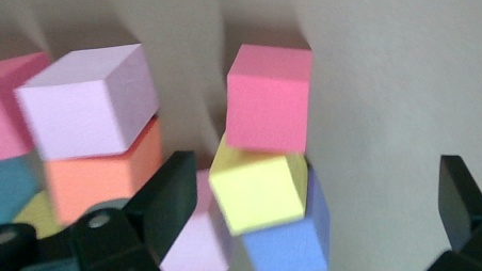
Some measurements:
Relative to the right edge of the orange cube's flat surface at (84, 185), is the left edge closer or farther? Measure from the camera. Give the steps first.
Normal (right, down, forward): [-0.18, 0.53, -0.83]
Result: farther

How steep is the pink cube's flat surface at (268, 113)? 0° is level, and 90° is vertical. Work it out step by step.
Normal (right, down, forward): [-0.15, 0.50, -0.85]
Up: [-0.18, 0.56, -0.81]
Result: 4°

